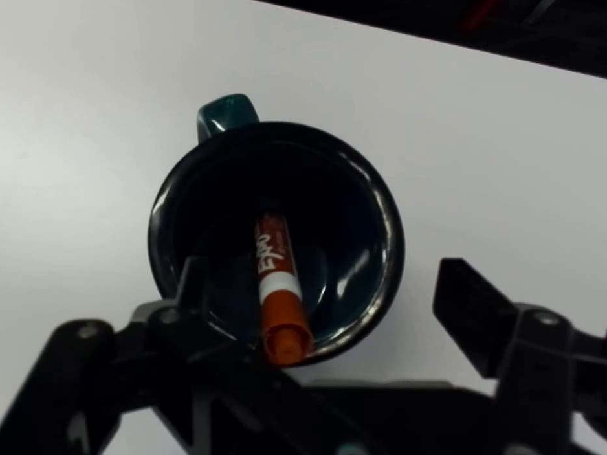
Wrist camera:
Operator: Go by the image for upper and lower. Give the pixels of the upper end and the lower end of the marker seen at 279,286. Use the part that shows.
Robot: 268,211 and 291,365
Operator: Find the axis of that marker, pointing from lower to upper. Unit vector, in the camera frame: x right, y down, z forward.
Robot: x=-0.13, y=-0.47, z=0.87
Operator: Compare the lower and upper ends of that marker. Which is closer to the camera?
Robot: the lower end
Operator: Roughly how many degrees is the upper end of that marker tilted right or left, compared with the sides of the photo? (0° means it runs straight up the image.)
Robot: left by 9 degrees
